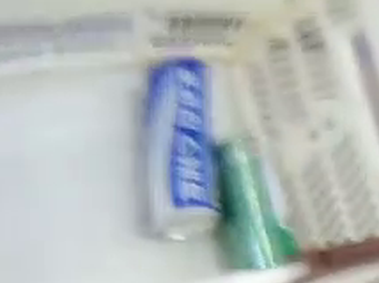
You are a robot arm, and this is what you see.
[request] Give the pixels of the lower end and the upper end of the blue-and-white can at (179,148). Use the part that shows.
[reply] (188,237) and (174,58)
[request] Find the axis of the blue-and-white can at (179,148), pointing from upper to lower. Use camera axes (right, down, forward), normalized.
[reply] x=0.12, y=0.88, z=-0.46
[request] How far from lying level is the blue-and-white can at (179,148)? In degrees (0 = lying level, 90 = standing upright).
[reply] 0 degrees
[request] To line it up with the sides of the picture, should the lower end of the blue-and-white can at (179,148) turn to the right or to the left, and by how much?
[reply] turn it 5 degrees to the left
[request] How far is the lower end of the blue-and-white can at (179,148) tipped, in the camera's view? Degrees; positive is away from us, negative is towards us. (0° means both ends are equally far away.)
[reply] -27
